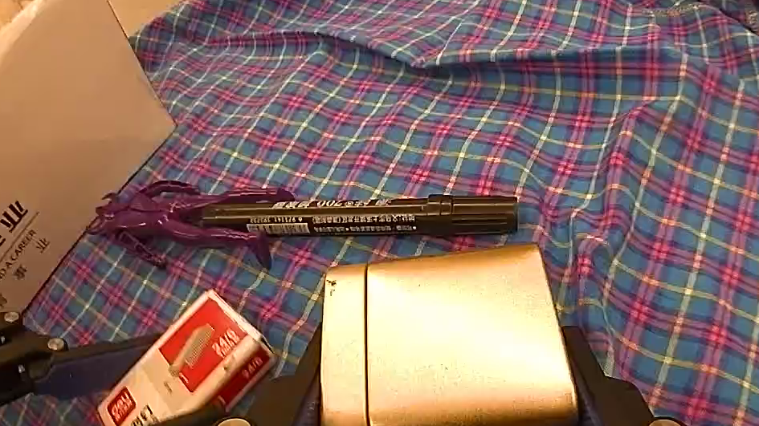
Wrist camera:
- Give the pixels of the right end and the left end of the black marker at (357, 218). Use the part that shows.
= (517, 217) and (198, 218)
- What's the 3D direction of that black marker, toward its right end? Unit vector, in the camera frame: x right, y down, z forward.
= (0.96, -0.01, -0.28)
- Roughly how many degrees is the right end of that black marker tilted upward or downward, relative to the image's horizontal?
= 0°
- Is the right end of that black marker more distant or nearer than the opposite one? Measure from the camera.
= Nearer
